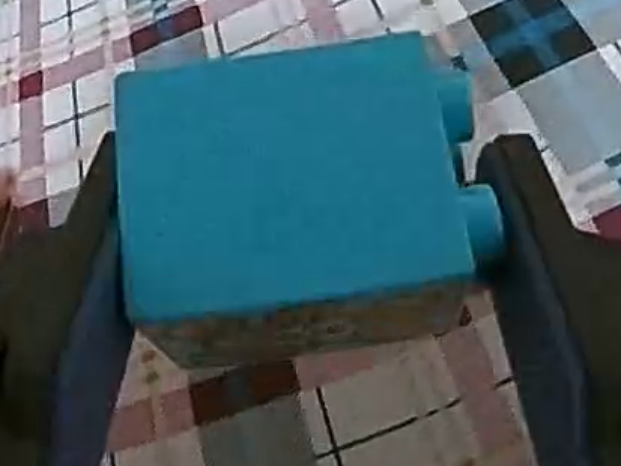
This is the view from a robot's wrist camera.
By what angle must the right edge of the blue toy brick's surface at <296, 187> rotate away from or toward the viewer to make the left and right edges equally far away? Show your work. Normal (right, down, forward): [-0.04, -0.29, -0.95]
Result: turn it away from the viewer by 3°
